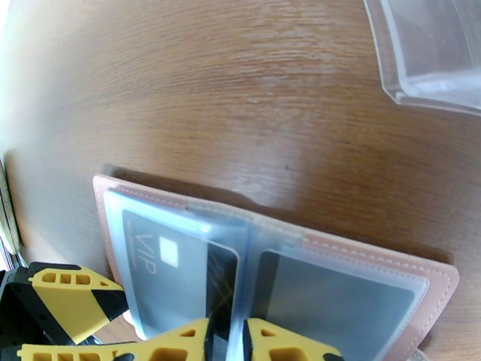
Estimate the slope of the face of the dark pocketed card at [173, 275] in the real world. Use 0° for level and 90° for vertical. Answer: 3 degrees.
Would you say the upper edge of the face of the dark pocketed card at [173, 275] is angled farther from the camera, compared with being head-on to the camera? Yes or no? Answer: No.
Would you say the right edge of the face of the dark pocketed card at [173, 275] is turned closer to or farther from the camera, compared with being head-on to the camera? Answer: Closer to the camera.
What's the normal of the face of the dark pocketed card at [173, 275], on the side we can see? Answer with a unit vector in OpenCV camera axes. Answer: x=-0.46, y=0.21, z=-0.86
